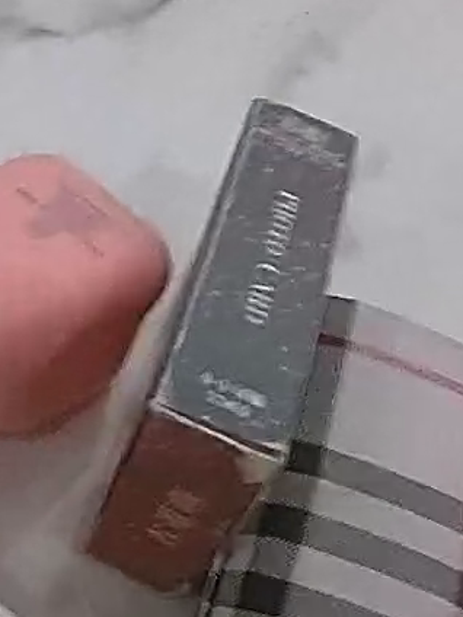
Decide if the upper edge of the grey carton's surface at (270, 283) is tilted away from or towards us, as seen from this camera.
Away
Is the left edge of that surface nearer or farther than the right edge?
Nearer
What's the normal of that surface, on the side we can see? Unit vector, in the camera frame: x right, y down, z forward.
x=0.32, y=-0.60, z=-0.73
